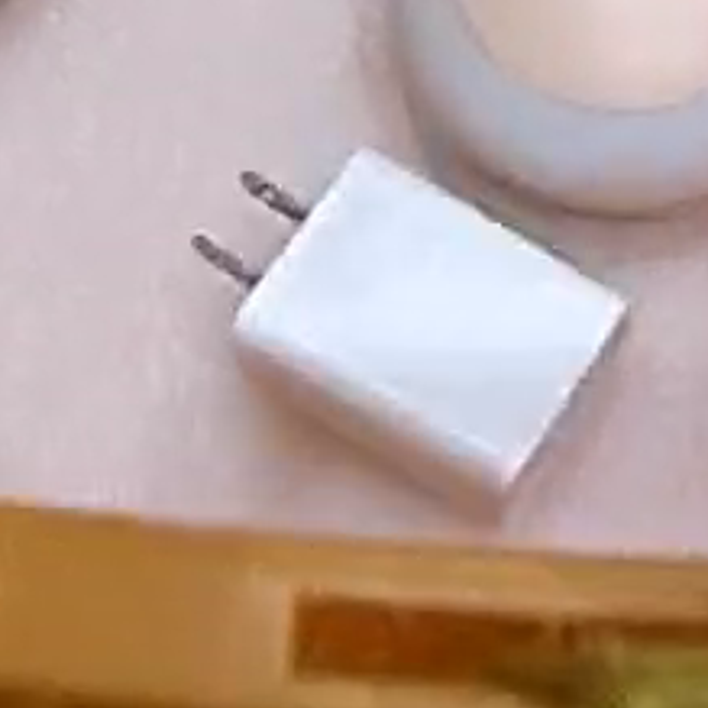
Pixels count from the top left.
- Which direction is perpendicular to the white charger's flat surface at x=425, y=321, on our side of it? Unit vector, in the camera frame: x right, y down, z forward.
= x=-0.08, y=-0.27, z=-0.96
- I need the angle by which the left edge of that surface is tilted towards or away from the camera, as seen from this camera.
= 3° away
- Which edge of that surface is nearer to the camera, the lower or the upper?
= lower
